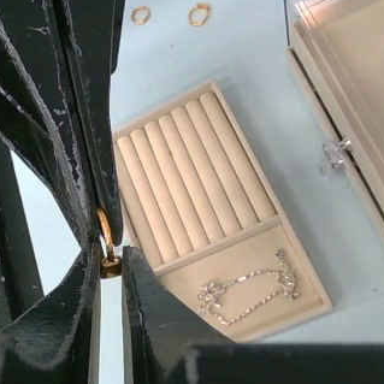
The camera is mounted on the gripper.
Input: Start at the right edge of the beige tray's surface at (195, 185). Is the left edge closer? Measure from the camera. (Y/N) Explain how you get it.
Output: Normal (right, down, forward): [-0.23, -0.29, -0.93]
Result: N
